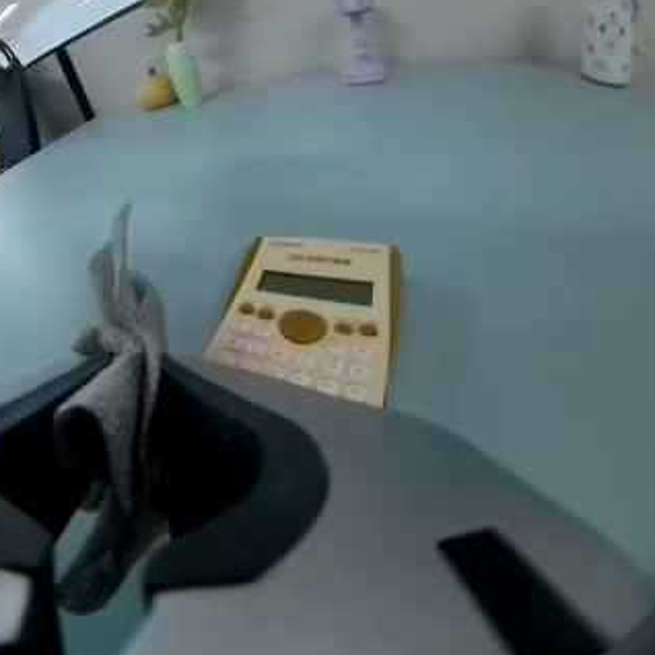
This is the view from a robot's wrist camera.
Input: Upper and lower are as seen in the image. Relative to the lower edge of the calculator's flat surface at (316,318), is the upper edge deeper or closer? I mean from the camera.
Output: deeper
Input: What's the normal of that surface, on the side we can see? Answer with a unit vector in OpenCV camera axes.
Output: (0.01, -0.57, -0.82)
